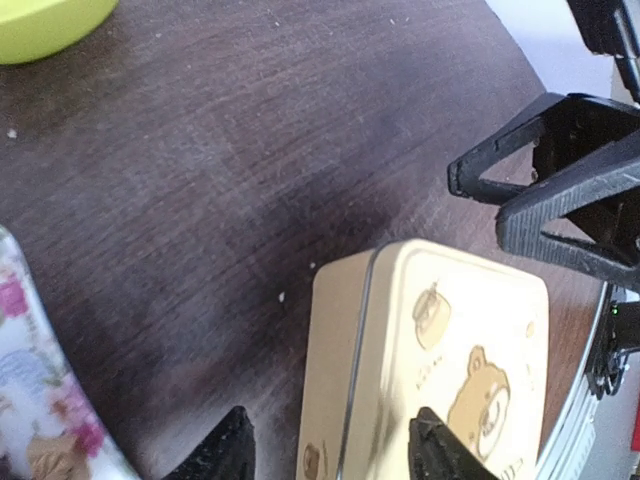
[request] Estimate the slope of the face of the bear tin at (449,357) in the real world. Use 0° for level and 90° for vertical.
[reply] 3°
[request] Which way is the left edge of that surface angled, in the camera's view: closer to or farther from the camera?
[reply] Closer
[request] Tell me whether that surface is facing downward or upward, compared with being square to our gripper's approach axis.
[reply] Up
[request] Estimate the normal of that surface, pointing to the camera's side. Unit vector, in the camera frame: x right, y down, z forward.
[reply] (0.45, -0.15, -0.88)
